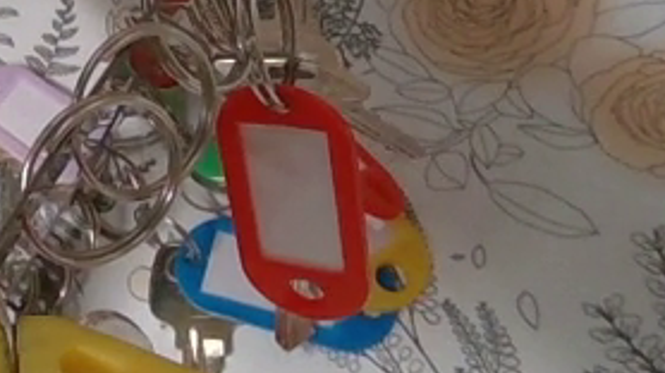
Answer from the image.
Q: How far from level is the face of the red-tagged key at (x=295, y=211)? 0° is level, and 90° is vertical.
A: 35°
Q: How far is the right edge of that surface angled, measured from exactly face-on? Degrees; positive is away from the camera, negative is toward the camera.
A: -7
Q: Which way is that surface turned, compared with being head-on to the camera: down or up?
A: down
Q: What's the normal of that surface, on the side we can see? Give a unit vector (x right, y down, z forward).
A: [-0.08, 0.30, -0.95]
